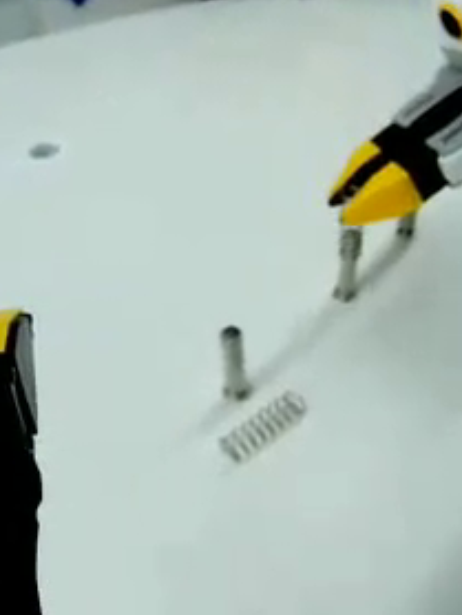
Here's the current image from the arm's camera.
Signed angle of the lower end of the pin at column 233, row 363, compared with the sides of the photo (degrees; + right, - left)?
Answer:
7
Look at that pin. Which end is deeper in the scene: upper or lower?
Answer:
The lower end
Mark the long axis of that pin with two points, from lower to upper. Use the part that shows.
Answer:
column 238, row 399 and column 229, row 326
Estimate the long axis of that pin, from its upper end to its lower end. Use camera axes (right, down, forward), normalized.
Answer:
(0.06, 0.69, 0.72)
